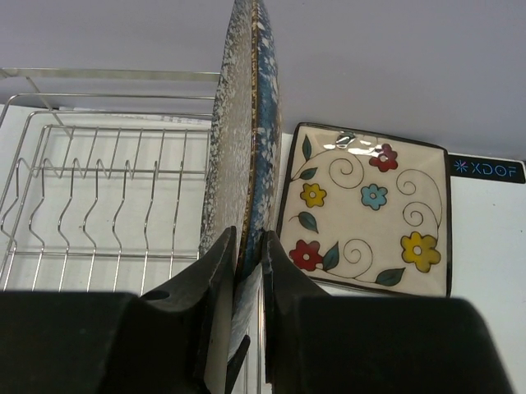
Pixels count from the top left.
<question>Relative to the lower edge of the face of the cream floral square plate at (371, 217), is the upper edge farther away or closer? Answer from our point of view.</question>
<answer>Farther away.</answer>
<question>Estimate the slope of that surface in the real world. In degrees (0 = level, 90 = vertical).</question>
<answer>1 degree.</answer>
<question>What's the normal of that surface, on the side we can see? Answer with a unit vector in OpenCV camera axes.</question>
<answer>x=0.01, y=-0.35, z=-0.94</answer>
